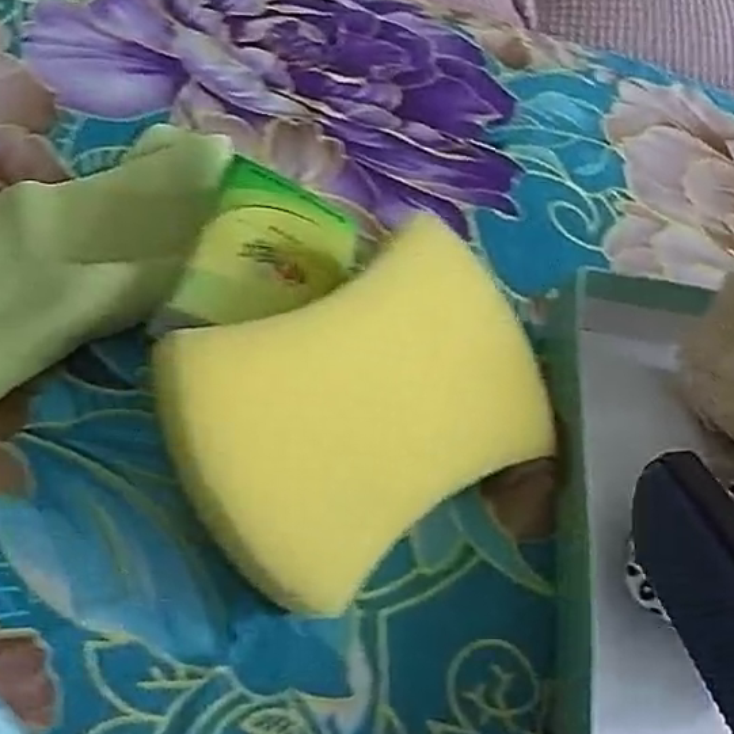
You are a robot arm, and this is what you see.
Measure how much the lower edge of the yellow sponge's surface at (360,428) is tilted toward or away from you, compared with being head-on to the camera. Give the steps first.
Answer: Normal (right, down, forward): x=0.49, y=-0.15, z=-0.86
Result: Toward by 6°
